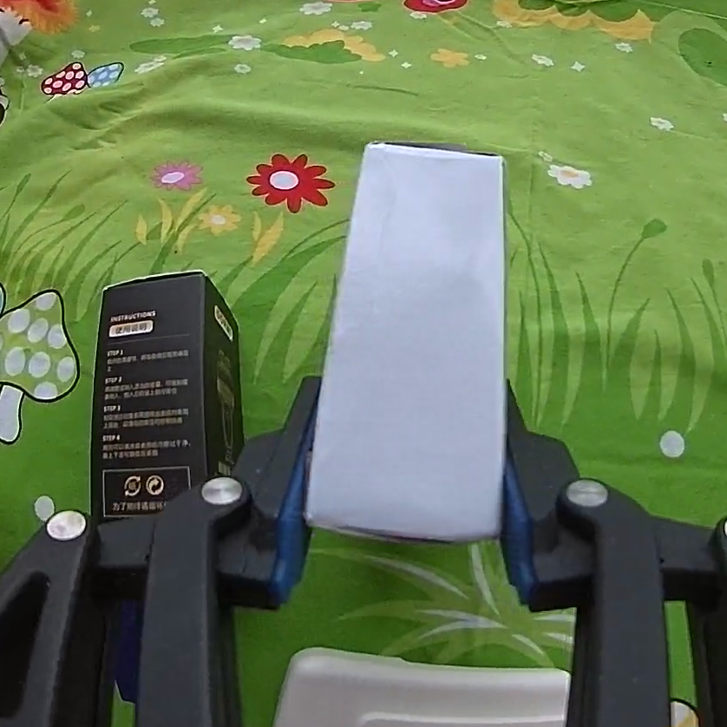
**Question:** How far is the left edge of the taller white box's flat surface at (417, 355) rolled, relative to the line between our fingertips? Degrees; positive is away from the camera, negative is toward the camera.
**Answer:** 0

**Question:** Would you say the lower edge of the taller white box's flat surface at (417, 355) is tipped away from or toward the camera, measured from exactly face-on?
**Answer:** toward the camera

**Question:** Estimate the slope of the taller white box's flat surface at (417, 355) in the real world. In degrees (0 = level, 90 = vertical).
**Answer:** 2 degrees

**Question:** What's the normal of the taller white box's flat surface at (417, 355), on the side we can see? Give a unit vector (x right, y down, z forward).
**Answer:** [-0.07, -0.35, -0.93]

